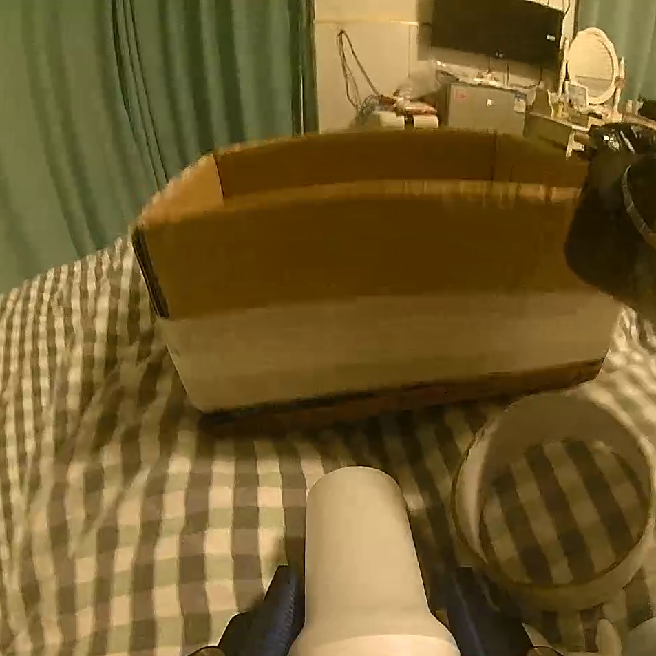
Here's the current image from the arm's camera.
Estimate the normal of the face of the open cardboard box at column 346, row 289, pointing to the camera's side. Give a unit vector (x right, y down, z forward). x=0.09, y=0.50, z=-0.86
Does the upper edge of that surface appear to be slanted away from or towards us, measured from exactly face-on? towards
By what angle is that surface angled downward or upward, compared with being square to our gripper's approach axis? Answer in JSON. {"direction": "down", "degrees": 34}
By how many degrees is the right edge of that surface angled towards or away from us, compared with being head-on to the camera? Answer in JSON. {"direction": "away", "degrees": 8}
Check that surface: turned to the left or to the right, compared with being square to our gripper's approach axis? right
